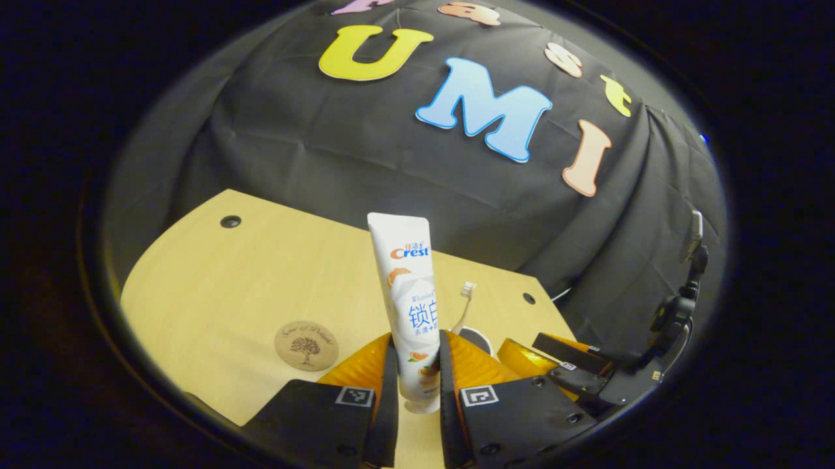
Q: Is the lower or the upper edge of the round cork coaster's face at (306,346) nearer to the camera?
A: the lower edge
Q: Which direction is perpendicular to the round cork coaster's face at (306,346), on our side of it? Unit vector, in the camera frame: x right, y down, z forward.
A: (0.40, -0.81, -0.44)
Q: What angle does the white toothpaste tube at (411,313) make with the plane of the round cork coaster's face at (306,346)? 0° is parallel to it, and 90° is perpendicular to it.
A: 48 deg
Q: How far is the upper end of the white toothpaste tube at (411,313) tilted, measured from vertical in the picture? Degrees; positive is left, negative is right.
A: 7
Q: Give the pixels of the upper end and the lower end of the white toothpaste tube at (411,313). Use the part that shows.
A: (399,210) and (425,413)
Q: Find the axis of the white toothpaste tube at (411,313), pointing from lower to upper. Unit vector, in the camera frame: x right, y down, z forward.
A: (-0.09, -0.99, 0.04)
